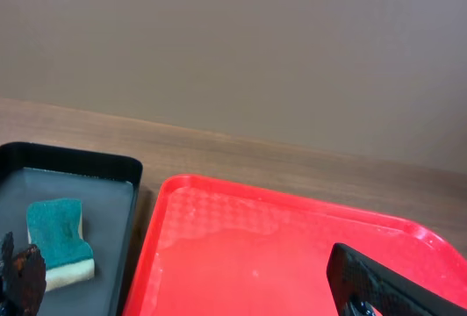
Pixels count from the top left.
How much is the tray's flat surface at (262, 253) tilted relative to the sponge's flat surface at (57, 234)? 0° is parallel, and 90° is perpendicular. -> 1 degree
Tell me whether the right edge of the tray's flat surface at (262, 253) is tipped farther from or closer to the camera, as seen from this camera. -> Farther from the camera
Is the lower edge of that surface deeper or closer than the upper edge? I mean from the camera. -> Closer
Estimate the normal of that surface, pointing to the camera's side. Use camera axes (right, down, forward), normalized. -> x=0.25, y=-0.85, z=-0.46
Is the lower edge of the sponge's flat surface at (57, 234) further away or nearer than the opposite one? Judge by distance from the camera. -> Nearer
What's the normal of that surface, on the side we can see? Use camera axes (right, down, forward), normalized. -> x=0.23, y=-0.85, z=-0.48
